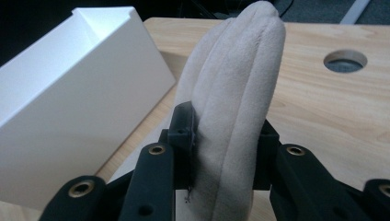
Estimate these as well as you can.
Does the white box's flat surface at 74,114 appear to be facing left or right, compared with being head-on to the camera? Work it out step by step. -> Normal (right, down, forward): [0.74, 0.32, -0.59]
Result: Right.
